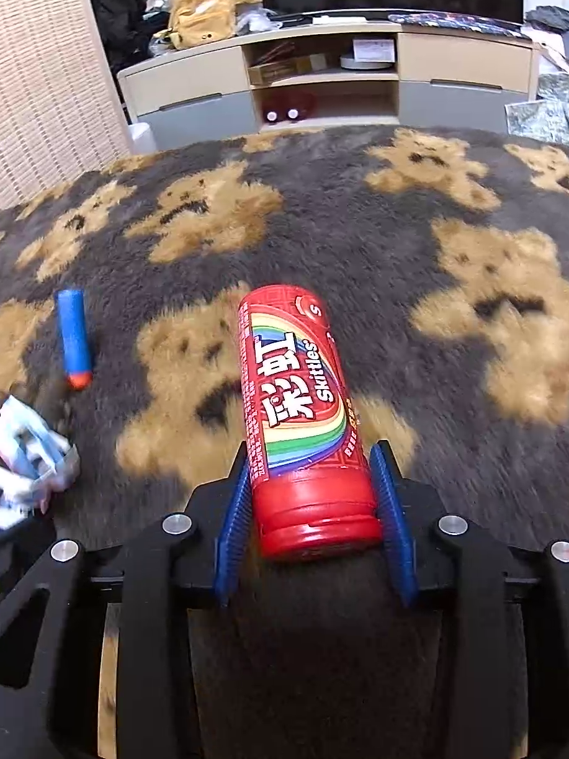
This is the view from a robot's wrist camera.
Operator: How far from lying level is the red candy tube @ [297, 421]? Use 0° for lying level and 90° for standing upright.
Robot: 3°.
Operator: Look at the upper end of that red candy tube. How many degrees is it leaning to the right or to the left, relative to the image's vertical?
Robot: 9° left.
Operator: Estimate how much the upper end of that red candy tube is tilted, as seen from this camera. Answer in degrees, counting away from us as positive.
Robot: 30
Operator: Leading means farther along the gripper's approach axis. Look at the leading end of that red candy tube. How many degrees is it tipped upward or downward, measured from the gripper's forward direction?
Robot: 40° up.
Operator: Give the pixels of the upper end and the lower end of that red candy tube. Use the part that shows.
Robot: [277, 284] and [320, 556]
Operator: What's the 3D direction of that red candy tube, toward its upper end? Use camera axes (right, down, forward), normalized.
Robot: (-0.12, -0.84, 0.53)
